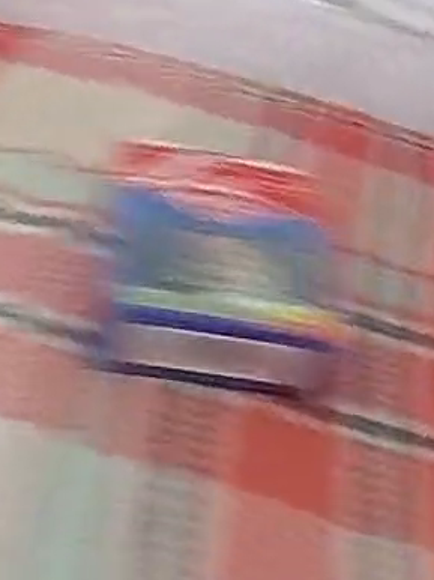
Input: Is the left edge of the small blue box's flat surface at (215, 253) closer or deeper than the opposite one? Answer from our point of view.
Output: Closer
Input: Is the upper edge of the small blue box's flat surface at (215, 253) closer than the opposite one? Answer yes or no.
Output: No
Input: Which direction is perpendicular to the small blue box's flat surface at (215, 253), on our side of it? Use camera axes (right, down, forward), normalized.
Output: [0.23, -0.81, -0.54]
